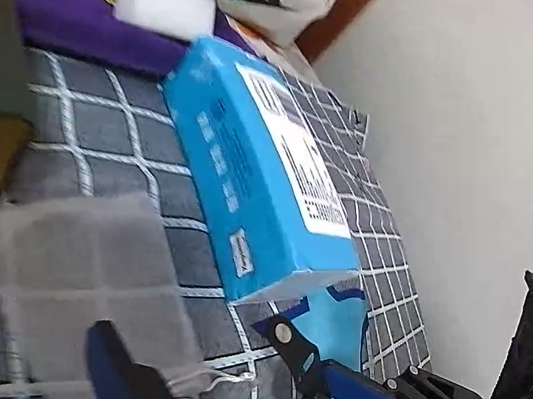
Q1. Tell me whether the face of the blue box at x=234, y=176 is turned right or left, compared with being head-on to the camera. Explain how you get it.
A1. Normal (right, down, forward): (-0.64, -0.07, -0.77)
Result: left

